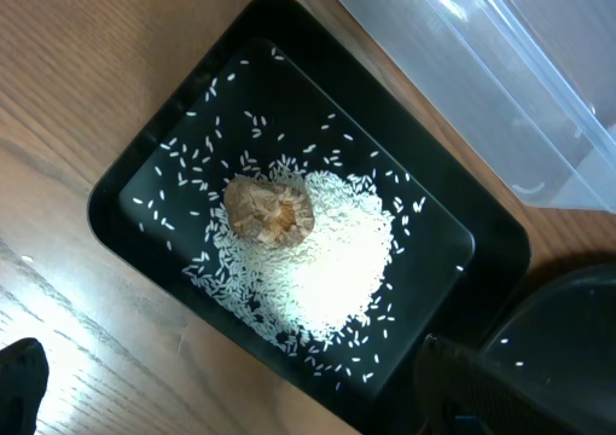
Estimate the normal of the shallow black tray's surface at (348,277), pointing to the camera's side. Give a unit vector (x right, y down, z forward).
(0.40, 0.04, -0.91)
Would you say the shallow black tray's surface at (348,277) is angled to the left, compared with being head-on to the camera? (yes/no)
No
